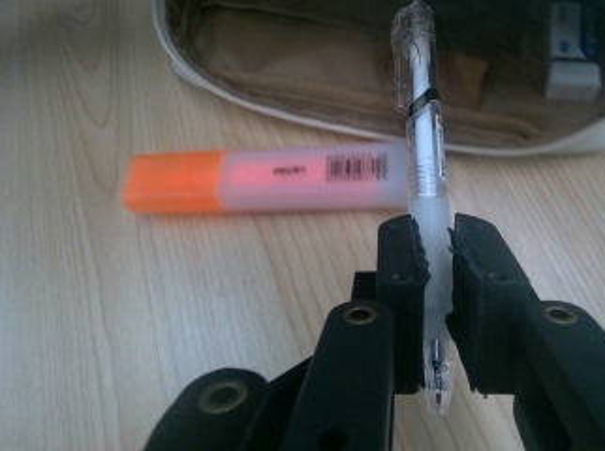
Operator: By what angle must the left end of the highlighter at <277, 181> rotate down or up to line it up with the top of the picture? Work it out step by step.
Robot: Ends: left <122, 187>; right <409, 176>
Result: turn it 2 deg up
